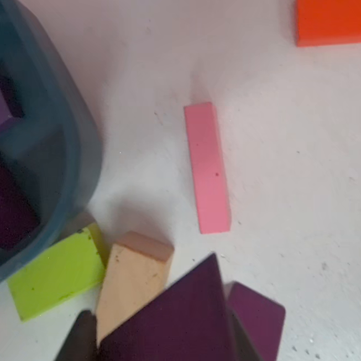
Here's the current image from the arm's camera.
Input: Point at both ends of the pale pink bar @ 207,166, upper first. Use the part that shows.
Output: 198,103 and 216,232
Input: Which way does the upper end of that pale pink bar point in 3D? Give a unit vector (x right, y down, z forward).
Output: [-0.14, -0.99, -0.05]
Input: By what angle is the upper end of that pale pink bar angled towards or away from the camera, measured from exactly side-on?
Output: 2° towards
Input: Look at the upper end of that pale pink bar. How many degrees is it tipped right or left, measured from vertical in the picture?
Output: 8° left
